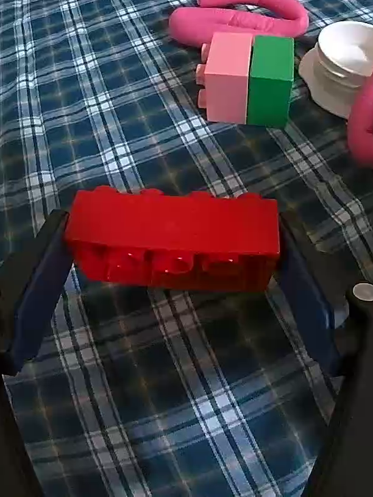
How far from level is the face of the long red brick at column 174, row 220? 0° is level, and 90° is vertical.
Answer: 5 degrees
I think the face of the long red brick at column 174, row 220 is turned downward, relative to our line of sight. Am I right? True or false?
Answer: False
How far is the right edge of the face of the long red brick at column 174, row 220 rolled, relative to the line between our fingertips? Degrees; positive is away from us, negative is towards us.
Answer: -6
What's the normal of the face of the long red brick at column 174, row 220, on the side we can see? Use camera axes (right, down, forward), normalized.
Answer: x=-0.06, y=-0.47, z=-0.88
